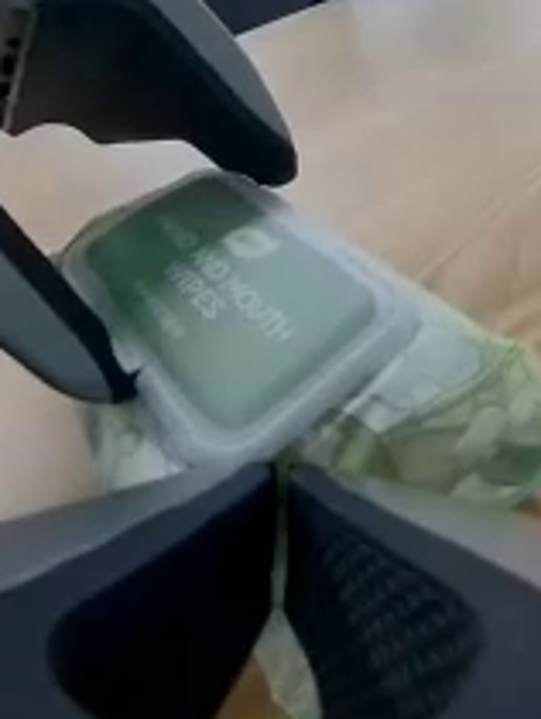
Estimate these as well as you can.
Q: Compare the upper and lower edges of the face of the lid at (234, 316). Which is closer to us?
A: The lower edge.
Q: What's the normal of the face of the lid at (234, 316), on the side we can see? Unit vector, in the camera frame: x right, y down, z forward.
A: (-0.18, -0.52, -0.84)
